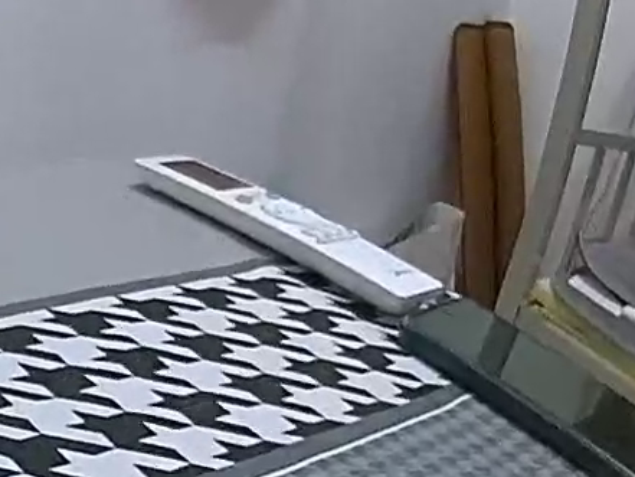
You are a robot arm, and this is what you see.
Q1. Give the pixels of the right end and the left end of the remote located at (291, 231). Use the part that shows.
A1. (440, 314) and (138, 158)

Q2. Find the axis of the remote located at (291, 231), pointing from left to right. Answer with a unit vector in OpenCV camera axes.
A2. [0.78, 0.38, -0.49]

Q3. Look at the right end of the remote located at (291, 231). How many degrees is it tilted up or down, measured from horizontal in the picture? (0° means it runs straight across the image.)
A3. 27 degrees down

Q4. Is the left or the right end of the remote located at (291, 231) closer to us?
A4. right

